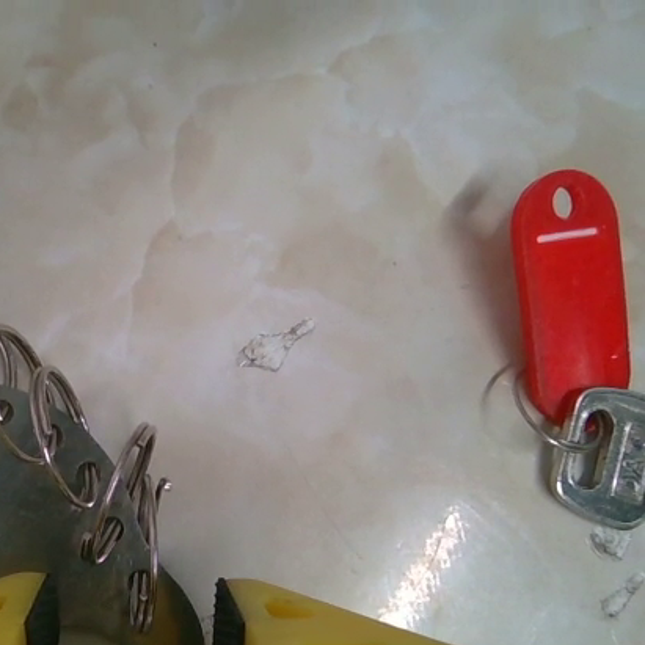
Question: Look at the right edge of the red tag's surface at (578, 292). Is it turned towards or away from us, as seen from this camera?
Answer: away

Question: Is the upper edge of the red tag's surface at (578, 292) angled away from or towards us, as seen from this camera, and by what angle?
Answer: 9° away

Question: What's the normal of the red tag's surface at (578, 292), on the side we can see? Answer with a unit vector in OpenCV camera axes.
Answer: [0.43, -0.09, -0.90]

